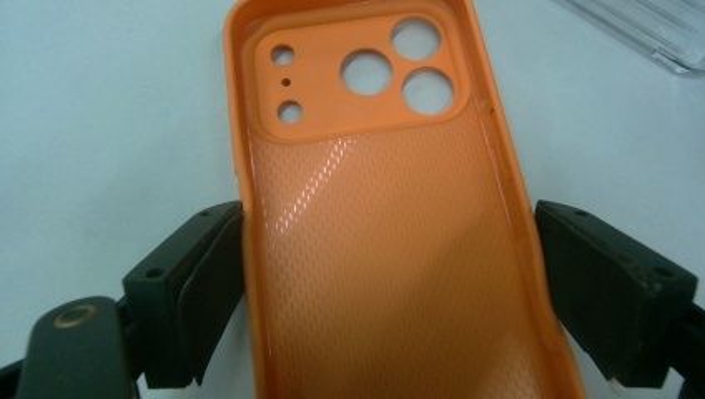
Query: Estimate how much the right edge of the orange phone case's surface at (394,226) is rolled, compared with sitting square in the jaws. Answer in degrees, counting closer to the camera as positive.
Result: 1
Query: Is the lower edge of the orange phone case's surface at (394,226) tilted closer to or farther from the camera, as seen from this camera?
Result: Closer.
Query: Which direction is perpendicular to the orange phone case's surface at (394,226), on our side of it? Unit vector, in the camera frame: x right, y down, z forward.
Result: x=-0.02, y=-0.24, z=-0.97
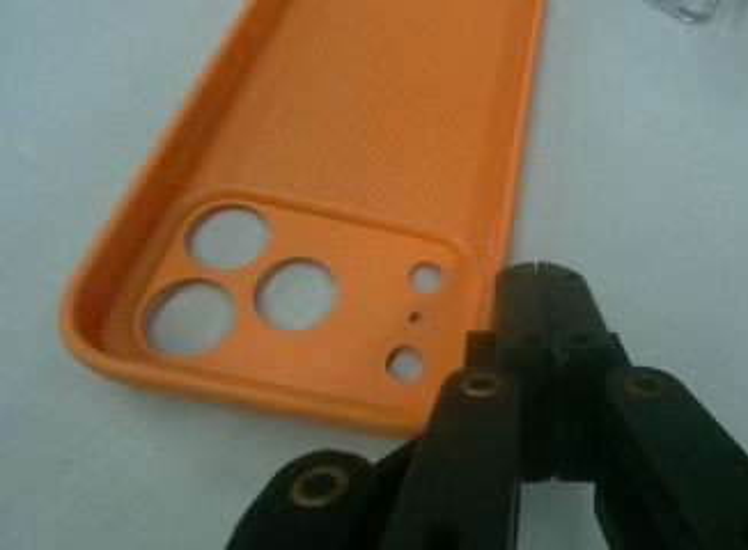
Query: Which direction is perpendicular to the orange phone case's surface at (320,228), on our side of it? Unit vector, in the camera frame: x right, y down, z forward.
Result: x=-0.03, y=-0.41, z=-0.91
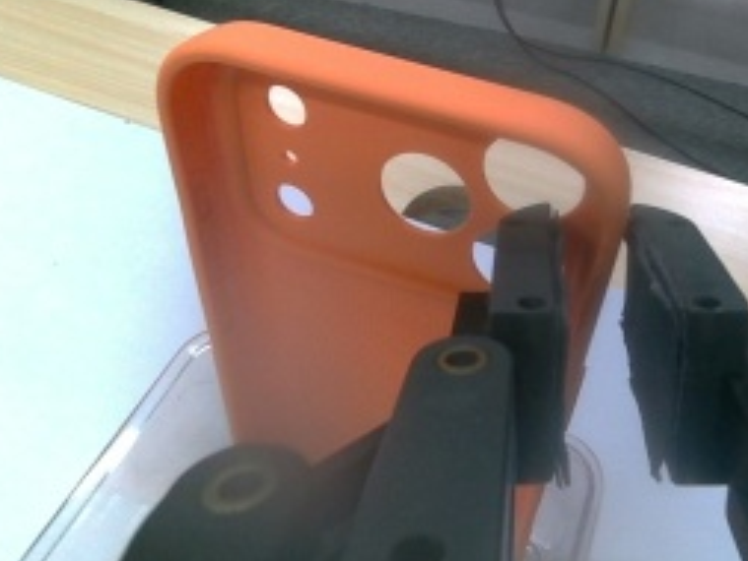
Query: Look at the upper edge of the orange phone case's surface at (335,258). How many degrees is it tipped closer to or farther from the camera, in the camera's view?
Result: Closer by 40 degrees.
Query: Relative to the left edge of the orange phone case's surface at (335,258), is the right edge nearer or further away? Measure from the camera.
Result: Nearer.
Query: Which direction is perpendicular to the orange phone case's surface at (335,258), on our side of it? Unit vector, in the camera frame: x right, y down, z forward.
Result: x=-0.36, y=0.61, z=-0.71
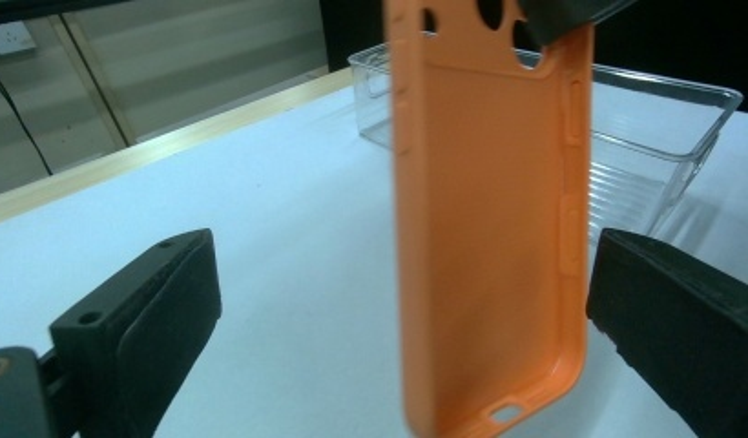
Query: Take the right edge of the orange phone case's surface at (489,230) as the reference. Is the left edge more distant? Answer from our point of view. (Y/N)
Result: N
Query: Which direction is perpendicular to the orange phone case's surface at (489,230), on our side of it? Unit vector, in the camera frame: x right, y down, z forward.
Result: x=0.48, y=0.04, z=-0.87
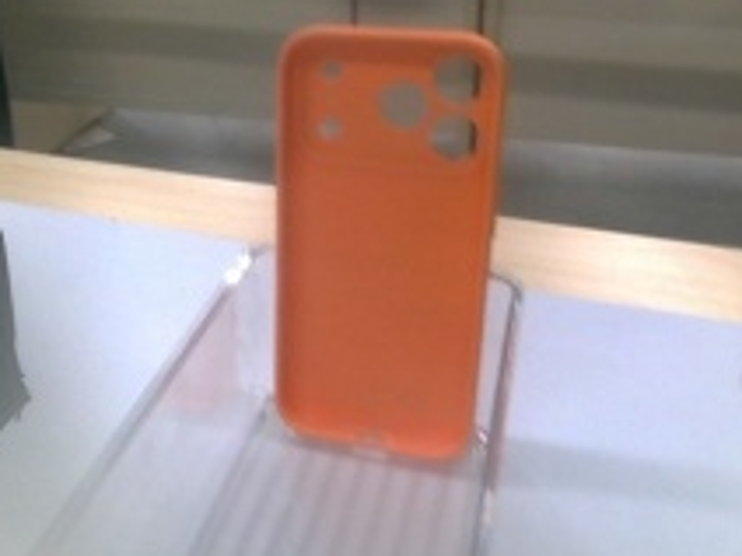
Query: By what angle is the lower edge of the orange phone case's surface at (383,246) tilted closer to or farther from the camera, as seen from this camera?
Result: Farther by 18 degrees.
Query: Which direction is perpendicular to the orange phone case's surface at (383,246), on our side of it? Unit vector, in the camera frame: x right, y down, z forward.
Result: x=-0.19, y=0.34, z=-0.92
